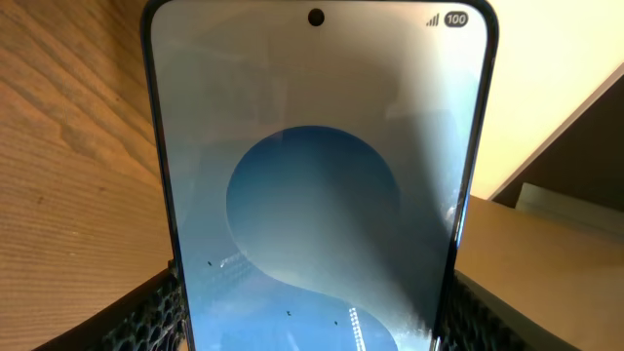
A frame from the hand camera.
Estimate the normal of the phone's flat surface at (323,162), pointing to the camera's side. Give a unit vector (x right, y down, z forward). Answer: [-0.02, 0.31, -0.95]
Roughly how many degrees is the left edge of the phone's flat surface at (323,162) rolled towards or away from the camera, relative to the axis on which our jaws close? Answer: 1° away from the camera
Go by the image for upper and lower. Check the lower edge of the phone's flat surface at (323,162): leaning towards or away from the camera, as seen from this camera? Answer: away from the camera
